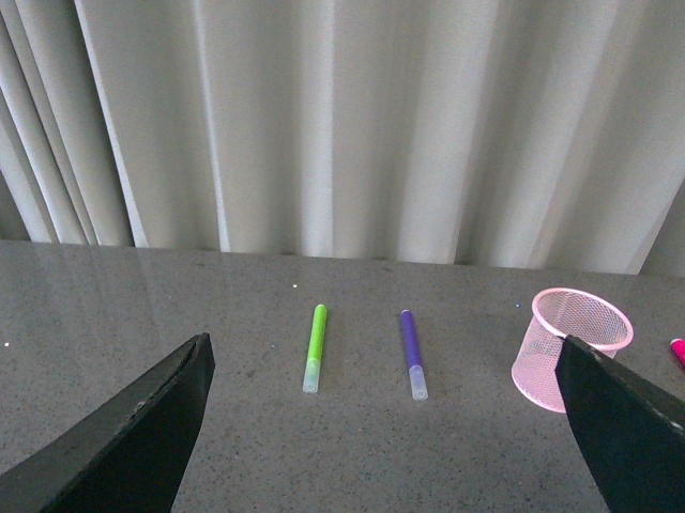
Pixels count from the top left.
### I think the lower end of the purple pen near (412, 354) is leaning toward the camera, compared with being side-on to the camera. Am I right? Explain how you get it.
Ends: lower (421, 399); upper (404, 310)
Axis, upper to lower (right, down, forward): x=-0.01, y=0.52, z=-0.86
Result: yes

